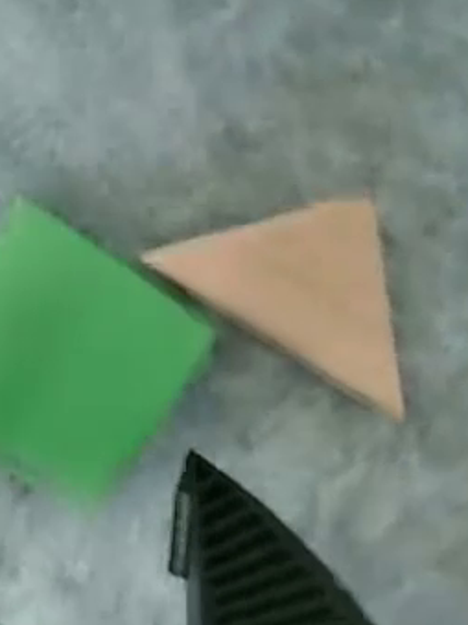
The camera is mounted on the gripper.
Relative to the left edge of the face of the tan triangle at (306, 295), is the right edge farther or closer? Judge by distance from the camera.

farther

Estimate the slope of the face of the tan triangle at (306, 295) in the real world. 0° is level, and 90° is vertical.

1°

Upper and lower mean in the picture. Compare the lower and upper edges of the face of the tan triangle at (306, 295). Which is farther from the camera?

lower

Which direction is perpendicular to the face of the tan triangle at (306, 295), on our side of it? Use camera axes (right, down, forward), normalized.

[0.20, 0.15, -0.97]

